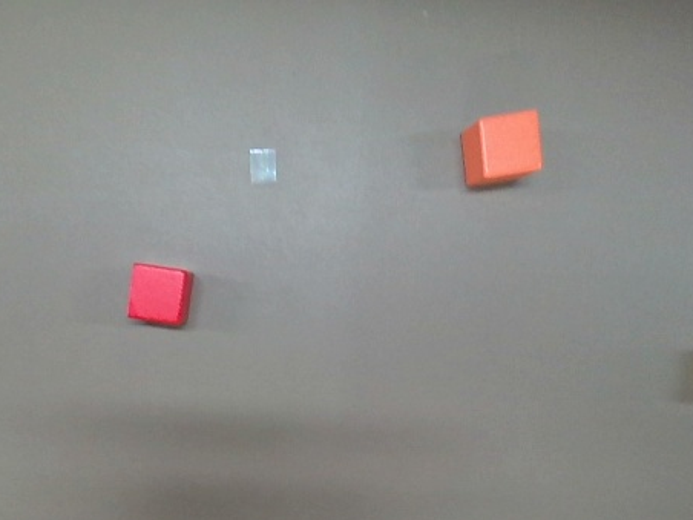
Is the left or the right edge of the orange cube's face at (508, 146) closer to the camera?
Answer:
Left.
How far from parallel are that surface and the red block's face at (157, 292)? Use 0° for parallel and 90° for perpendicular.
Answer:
4°.
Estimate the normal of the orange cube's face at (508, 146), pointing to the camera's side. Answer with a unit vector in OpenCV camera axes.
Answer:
(0.07, 0.01, -1.00)
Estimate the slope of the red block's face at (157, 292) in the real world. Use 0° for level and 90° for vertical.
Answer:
1°.
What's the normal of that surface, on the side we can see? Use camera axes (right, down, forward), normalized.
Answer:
(0.14, -0.02, -0.99)
